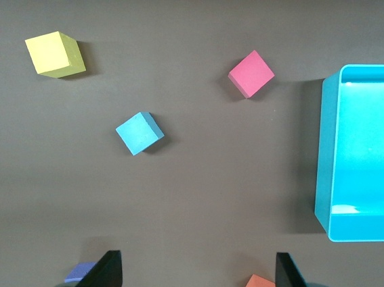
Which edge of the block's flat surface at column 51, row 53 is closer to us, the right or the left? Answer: The right edge.
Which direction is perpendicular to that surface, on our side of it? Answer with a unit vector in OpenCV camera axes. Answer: (-0.09, 0.15, -0.98)
